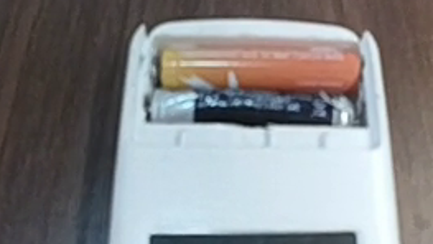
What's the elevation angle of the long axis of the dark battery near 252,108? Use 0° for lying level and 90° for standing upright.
0 deg.
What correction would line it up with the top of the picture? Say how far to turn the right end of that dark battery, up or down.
Turn it 2 deg up.
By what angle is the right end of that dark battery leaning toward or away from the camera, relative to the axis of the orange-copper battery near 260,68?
2 deg away.
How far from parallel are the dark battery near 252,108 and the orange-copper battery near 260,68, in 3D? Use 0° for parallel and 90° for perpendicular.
2 deg.
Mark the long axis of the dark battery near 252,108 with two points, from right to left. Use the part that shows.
355,113 and 150,106
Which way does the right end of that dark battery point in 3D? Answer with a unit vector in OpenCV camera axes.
[1.00, 0.03, -0.01]
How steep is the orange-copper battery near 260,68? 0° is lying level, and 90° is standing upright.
2 deg.
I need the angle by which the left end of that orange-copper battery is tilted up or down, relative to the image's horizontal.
1 deg up.
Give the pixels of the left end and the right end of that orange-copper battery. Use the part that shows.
158,67 and 361,72
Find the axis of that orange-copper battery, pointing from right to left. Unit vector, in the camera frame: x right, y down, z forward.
[-1.00, -0.02, 0.04]
